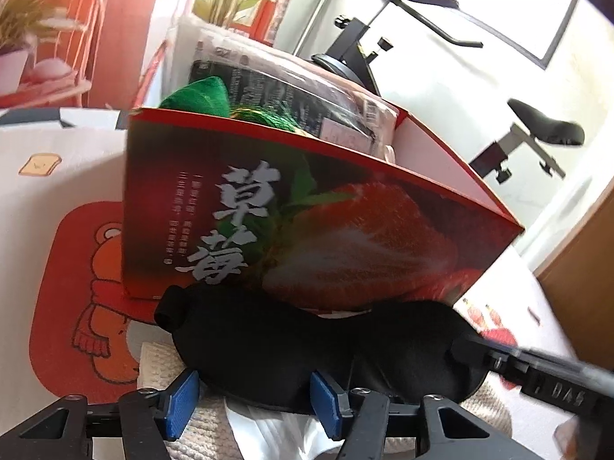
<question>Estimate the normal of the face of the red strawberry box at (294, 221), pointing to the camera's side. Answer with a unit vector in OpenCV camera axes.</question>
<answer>(0.26, 0.65, -0.71)</answer>
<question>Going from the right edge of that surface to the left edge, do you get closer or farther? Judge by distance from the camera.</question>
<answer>Closer</answer>
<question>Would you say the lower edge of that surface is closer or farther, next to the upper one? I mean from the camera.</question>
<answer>Farther</answer>
